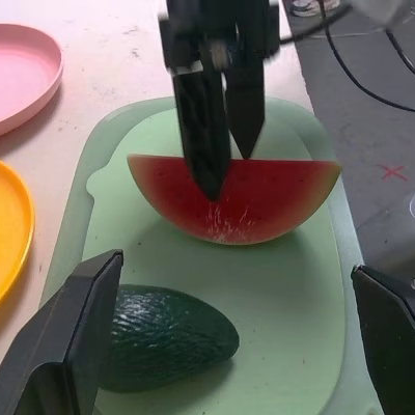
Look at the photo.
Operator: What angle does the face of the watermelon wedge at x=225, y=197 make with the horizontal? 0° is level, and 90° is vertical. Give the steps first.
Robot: Normal (right, down, forward): [-0.15, 0.49, -0.86]
Up: [-0.03, -0.67, -0.74]
Result: 71°
